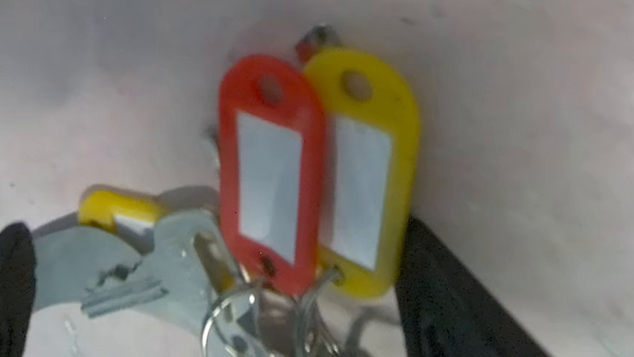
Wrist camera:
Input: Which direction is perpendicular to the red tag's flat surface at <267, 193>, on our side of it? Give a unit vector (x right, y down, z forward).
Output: [-0.37, 0.56, -0.74]
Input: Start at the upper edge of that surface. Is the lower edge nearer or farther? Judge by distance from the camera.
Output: farther
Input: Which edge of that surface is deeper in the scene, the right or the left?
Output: left
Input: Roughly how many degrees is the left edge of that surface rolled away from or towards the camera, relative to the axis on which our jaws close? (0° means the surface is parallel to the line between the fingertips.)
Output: 33 degrees away
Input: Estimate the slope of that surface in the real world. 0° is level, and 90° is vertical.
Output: 8 degrees
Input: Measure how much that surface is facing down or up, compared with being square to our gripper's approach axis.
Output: 9 degrees up
